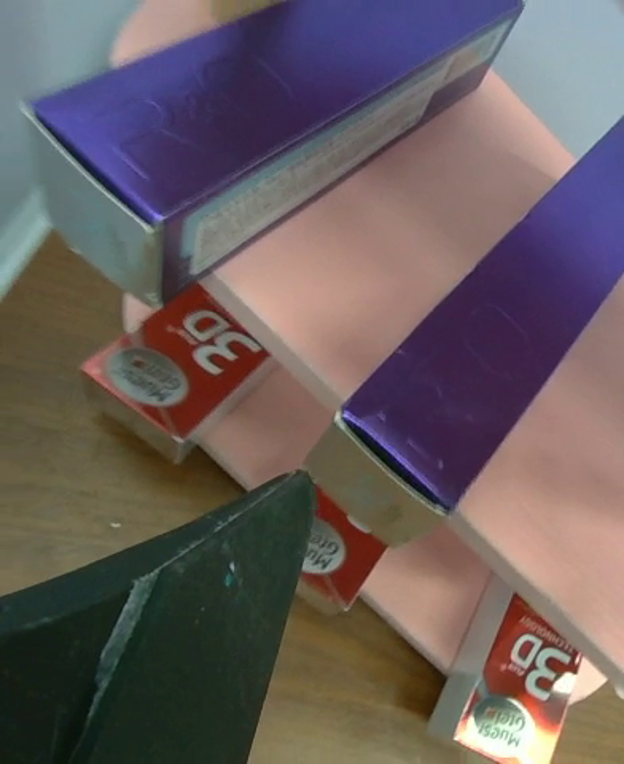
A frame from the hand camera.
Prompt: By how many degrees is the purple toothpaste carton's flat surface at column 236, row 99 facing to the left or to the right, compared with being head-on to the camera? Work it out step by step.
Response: Normal (right, down, forward): (0.22, -0.35, -0.91)
Result: 14° to the right

